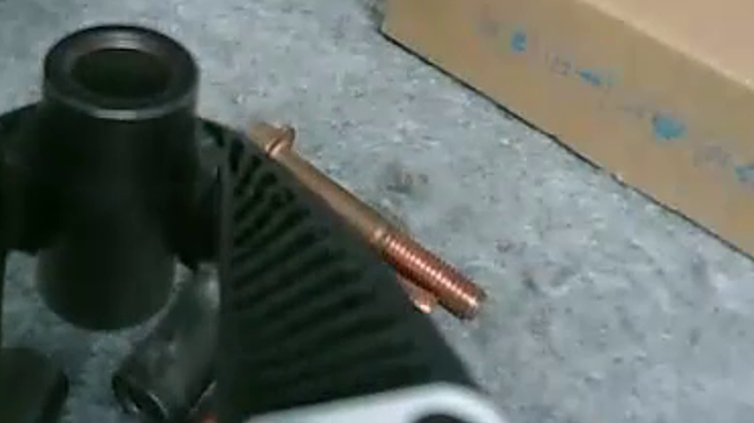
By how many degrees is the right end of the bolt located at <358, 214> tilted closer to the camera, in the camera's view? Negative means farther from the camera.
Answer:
12
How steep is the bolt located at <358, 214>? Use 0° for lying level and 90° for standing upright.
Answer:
6°.
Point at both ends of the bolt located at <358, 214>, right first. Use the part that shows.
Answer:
<475, 313> and <252, 124>
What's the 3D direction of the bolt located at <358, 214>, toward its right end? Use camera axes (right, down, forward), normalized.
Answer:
(0.76, 0.62, -0.19)
